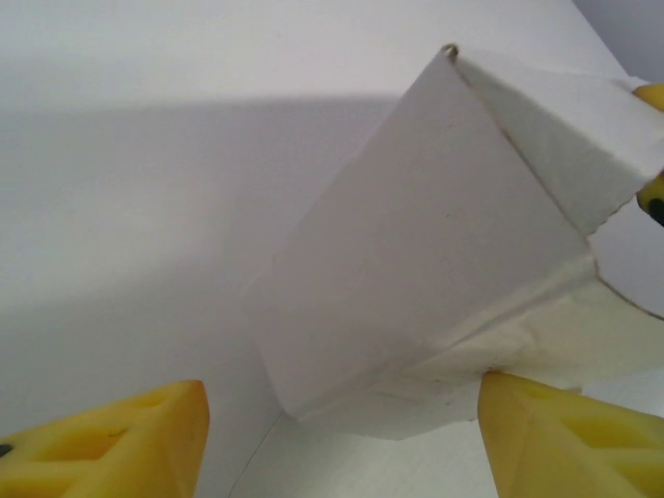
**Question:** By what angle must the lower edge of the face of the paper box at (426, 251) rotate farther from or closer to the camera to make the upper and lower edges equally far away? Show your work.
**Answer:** Normal (right, down, forward): (-0.71, 0.07, -0.70)
Result: Turn it 5° closer to the camera

